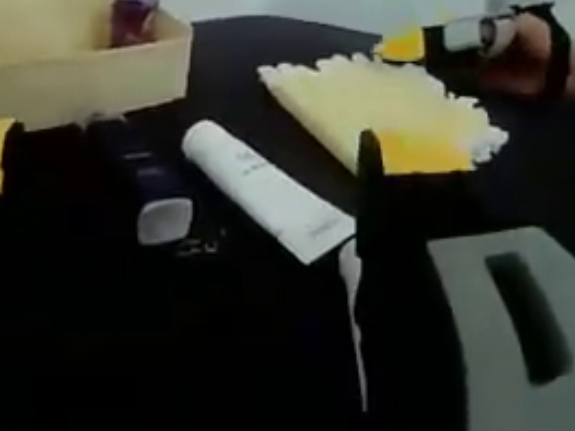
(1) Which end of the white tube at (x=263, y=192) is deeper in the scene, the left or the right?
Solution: left
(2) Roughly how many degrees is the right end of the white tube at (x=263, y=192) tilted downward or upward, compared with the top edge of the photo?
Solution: 39 degrees down
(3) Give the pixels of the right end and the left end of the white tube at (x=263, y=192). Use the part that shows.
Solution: (x=340, y=250) and (x=190, y=128)
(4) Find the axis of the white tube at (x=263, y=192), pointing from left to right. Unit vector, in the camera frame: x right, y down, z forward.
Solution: x=0.72, y=0.62, z=-0.31
